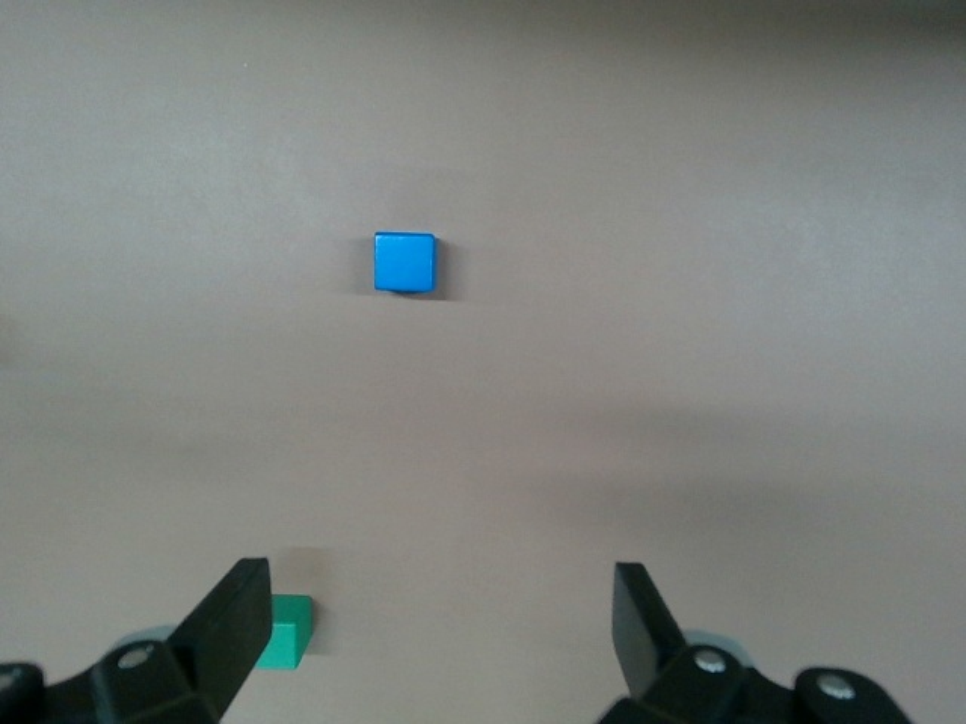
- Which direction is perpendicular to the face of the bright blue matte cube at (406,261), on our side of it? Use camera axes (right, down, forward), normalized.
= [0.03, 0.16, -0.99]
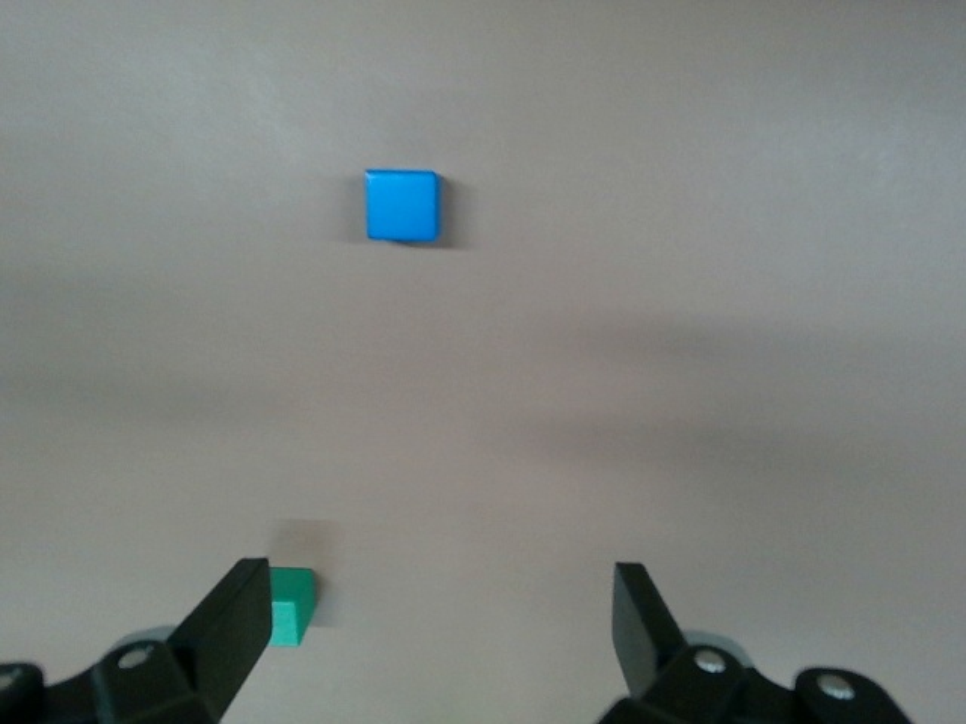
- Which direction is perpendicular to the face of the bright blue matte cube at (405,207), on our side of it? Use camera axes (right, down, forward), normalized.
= [0.00, 0.28, -0.96]
